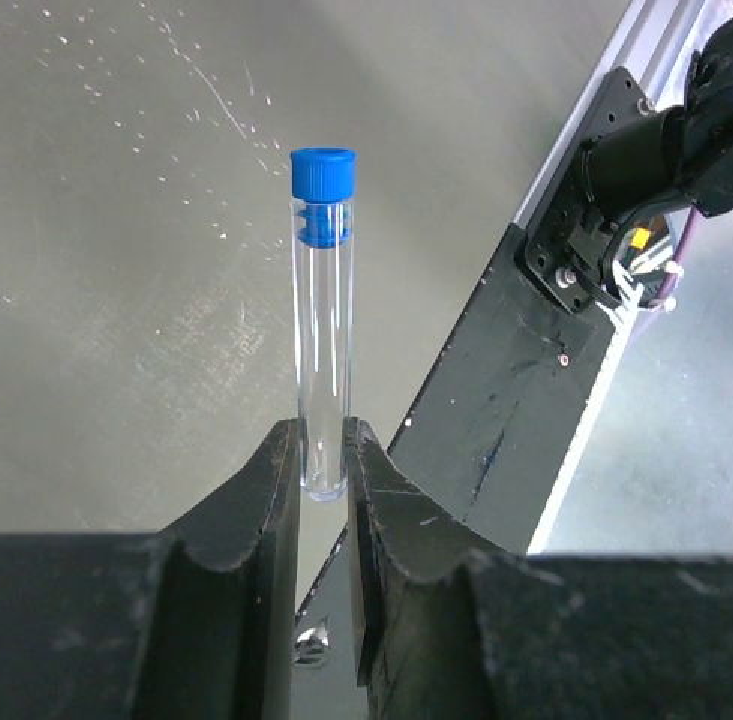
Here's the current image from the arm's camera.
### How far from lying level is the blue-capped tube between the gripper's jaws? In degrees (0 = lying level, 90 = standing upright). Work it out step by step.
Ends: upper (x=323, y=149); lower (x=323, y=500)
Axis, lower to upper (right, down, forward): [0.04, -0.87, -0.50]
Up: [0.56, -0.09, -0.82]
Result: 31 deg.

